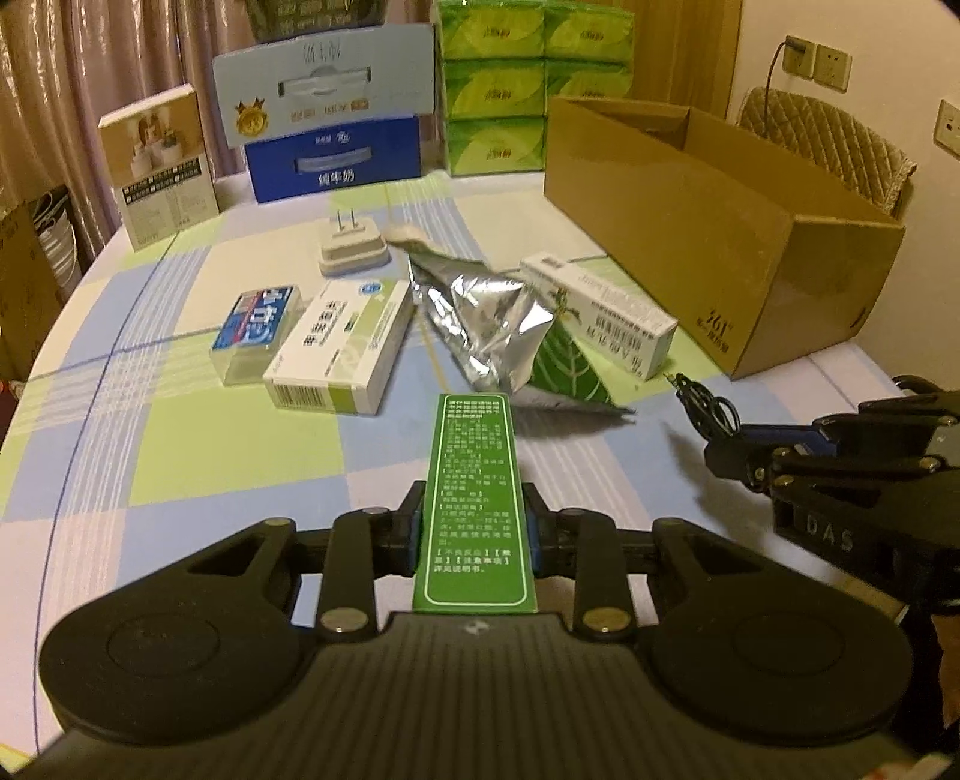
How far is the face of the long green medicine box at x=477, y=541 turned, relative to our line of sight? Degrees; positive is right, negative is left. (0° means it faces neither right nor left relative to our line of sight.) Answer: -2
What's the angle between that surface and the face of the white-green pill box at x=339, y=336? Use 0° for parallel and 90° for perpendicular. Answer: 12°
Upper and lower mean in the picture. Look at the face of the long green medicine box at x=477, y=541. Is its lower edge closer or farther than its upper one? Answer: closer
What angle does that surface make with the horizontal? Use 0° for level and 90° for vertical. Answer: 15°
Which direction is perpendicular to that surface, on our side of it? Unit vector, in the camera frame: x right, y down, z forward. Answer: (-0.02, -0.85, -0.52)
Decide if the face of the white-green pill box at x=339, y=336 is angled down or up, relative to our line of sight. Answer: up
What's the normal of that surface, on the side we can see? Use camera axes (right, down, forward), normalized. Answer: (0.01, -0.72, -0.69)
